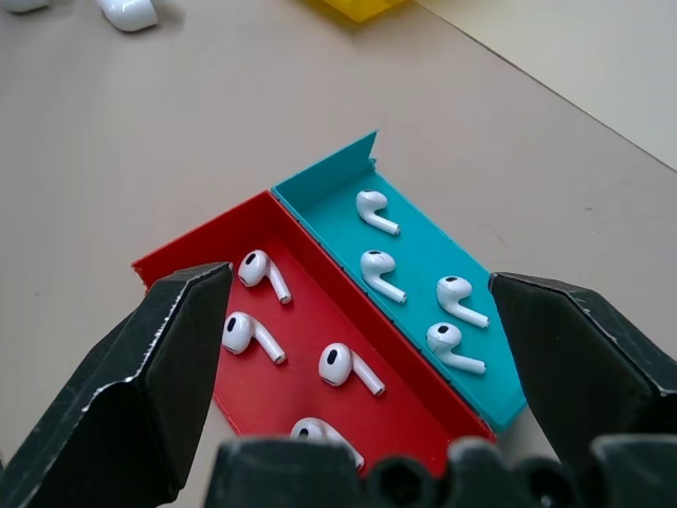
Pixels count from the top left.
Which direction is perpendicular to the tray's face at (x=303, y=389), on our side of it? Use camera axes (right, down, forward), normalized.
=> [0.05, -0.54, -0.84]
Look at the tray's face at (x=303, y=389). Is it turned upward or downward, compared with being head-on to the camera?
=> Up
